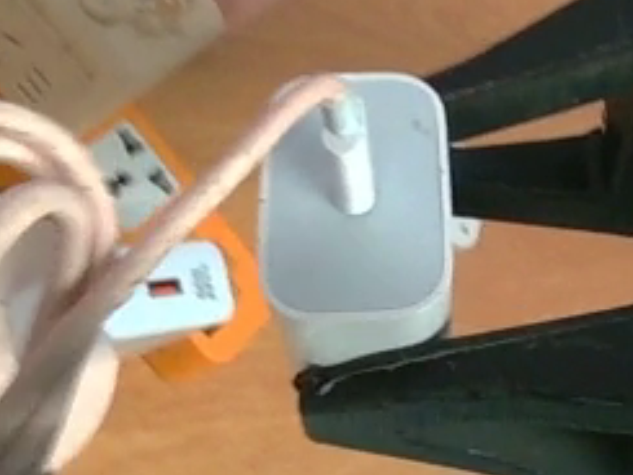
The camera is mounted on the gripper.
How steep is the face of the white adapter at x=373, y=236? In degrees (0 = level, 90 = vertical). 46 deg
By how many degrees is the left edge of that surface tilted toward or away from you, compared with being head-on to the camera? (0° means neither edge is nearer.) away by 3 deg
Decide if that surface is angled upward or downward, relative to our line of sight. up
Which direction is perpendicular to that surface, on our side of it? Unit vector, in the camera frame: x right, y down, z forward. (-0.10, -0.41, -0.91)
